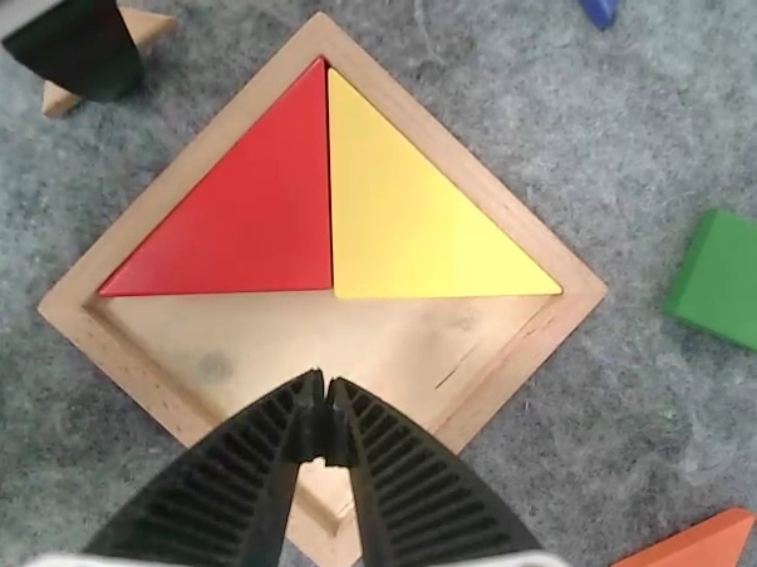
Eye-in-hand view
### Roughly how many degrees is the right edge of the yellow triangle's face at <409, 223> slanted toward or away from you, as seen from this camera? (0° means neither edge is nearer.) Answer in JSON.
{"direction": "away", "degrees": 6}

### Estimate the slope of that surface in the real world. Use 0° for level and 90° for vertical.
1 degree

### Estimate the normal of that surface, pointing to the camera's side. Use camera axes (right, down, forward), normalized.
x=0.06, y=-0.01, z=-1.00

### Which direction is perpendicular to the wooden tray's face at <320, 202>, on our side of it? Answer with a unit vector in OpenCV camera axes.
x=0.06, y=-0.01, z=-1.00

